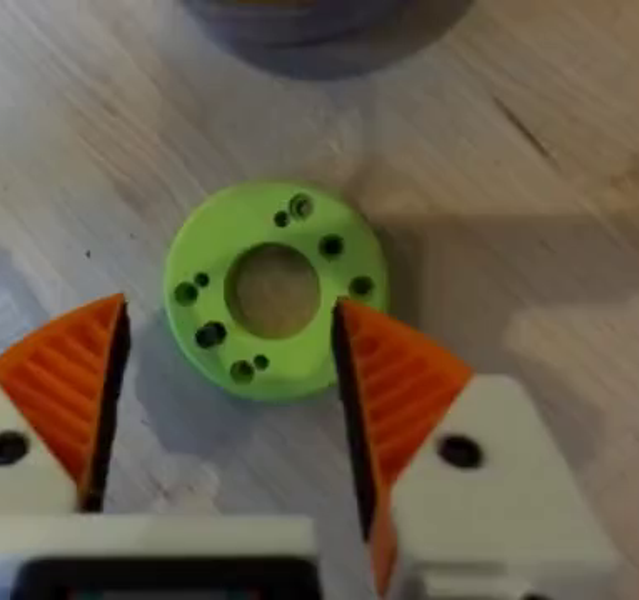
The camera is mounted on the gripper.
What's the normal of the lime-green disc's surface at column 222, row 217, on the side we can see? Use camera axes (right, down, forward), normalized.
(-0.05, 0.08, -1.00)
